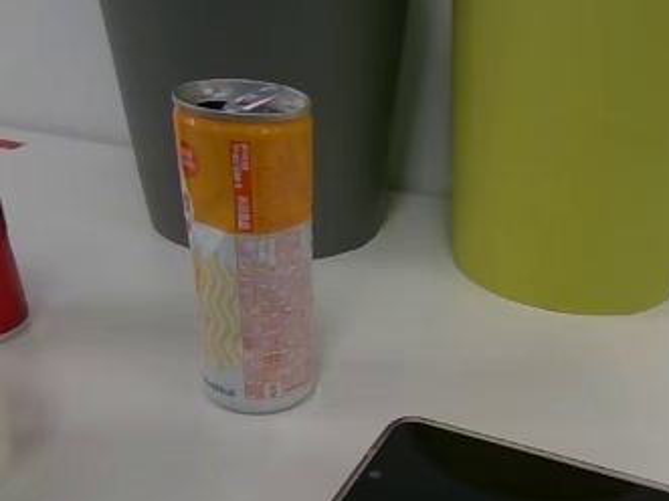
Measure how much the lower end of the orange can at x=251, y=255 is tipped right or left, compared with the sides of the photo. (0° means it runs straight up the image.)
1° right

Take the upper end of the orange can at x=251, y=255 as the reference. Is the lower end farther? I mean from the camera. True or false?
True

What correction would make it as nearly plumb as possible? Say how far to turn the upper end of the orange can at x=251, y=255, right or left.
Turn it 2° left

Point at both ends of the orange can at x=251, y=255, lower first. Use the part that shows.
x=255, y=413 and x=247, y=81

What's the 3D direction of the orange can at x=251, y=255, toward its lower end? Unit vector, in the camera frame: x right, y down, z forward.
[-0.06, 0.93, 0.37]

